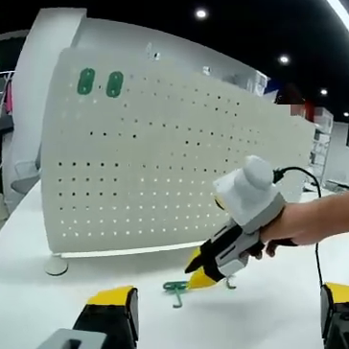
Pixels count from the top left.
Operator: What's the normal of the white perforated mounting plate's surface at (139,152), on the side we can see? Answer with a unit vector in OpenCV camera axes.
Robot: x=0.37, y=0.22, z=-0.90
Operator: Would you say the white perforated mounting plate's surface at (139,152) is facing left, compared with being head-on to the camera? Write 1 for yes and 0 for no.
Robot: 0
